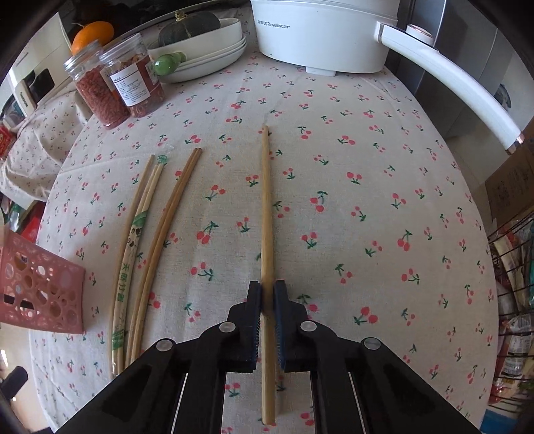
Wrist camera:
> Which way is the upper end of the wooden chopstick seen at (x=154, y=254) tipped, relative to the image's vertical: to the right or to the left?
to the right
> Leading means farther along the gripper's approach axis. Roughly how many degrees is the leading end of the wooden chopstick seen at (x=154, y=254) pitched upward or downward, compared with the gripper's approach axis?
55 degrees upward
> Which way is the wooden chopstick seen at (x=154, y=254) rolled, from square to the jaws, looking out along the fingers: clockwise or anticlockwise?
clockwise
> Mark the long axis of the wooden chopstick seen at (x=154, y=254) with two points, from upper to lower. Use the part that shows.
(x=199, y=147) and (x=131, y=367)
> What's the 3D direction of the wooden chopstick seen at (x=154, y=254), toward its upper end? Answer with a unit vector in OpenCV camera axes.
(0.20, -0.89, 0.42)
